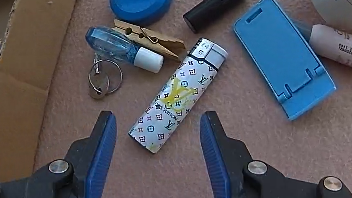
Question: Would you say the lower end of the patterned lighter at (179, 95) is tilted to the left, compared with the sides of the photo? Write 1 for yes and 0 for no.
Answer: 1

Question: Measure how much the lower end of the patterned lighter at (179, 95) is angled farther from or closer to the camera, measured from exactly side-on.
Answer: 4° closer.

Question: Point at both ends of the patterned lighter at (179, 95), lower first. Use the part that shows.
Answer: (140, 145) and (216, 43)

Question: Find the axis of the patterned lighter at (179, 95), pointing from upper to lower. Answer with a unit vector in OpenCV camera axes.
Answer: x=-0.60, y=0.80, z=-0.04

